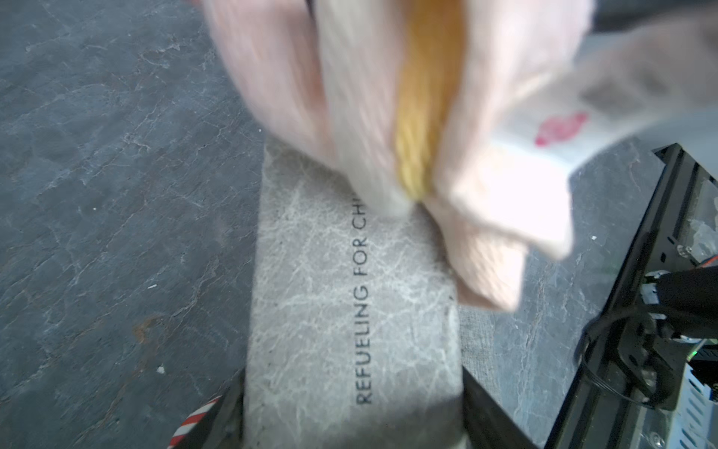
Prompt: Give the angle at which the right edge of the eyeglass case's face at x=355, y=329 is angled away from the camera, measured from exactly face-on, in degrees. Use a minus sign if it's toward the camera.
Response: 2

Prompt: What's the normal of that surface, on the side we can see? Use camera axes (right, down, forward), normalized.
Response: (0.04, -0.19, -0.98)

